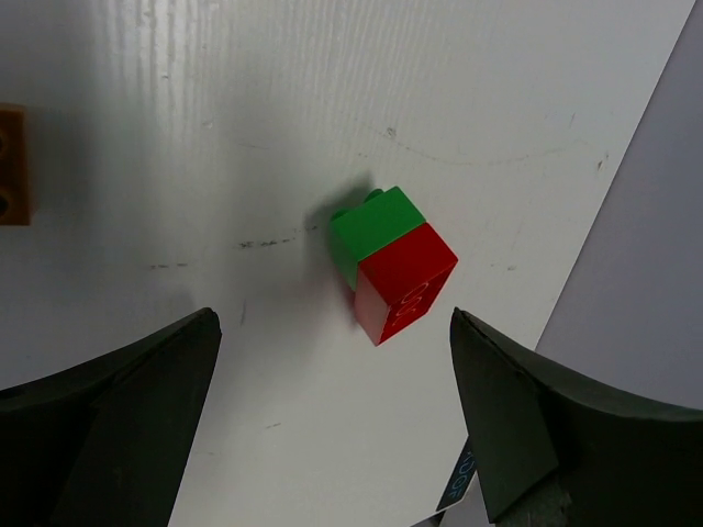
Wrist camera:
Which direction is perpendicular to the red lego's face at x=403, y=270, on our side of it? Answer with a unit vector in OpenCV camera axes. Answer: [0.02, -0.27, -0.96]
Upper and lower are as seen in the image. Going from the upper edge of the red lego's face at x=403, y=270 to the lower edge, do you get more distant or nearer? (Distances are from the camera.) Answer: Nearer.
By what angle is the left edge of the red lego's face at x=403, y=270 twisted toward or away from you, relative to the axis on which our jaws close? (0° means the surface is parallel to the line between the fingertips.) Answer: 1° toward me.
